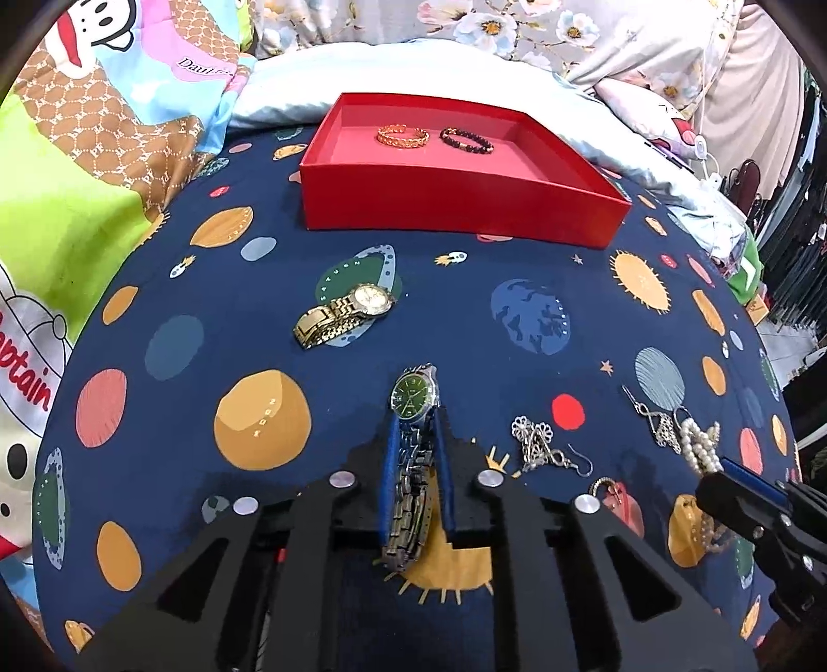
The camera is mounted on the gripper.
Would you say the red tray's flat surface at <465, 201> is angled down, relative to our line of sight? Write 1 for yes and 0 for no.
1

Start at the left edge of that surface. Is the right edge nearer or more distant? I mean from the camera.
more distant

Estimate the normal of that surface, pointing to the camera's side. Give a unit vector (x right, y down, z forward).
x=0.09, y=0.83, z=-0.55

